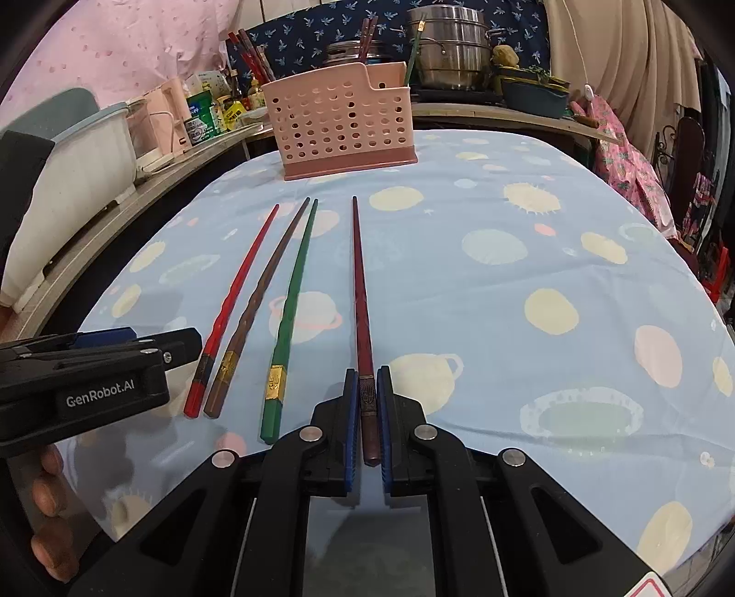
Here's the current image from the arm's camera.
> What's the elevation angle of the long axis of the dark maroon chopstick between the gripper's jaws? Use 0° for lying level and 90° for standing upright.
3 deg.
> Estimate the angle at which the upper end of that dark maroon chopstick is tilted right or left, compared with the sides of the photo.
Left by 4 deg.
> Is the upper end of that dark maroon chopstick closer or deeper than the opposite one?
Deeper.
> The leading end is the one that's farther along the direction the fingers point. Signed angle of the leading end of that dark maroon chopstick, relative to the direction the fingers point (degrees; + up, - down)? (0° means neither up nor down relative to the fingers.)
28
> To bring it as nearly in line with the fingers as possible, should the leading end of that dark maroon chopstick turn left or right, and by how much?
Turn it right by 4 deg.
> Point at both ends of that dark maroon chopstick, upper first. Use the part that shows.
[354, 196] and [372, 466]
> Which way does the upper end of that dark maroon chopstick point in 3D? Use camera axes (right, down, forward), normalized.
(-0.06, -0.65, 0.76)
